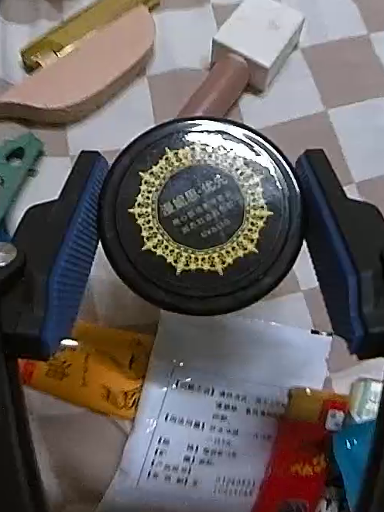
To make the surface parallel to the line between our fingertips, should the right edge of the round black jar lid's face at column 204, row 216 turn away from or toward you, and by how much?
Turn it 2 degrees away from me.

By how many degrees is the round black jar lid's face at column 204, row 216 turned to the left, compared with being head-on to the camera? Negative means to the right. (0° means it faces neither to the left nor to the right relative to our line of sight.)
1

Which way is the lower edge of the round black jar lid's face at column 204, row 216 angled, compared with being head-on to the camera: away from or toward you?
Toward me.

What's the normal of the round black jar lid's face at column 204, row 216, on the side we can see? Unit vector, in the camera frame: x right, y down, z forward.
(-0.04, -0.14, -0.99)

